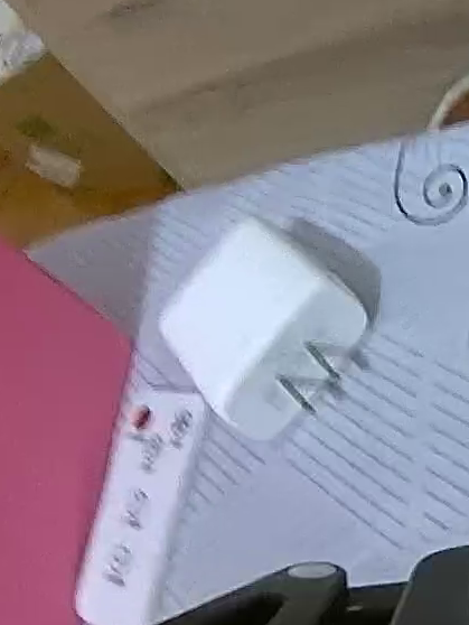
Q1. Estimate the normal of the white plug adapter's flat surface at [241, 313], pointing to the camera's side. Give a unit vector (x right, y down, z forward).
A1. x=-0.63, y=-0.47, z=-0.61

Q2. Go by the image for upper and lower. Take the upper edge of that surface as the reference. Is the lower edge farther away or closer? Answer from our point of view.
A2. Closer.

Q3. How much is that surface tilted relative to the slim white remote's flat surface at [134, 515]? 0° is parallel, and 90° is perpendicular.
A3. 3 deg.

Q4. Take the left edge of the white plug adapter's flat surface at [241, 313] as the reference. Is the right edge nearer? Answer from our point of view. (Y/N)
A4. Y

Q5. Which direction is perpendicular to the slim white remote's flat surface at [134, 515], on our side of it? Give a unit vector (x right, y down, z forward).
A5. x=-0.60, y=-0.46, z=-0.65

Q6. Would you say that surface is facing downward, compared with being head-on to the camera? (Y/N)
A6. N

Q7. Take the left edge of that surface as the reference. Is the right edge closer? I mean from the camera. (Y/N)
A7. Y

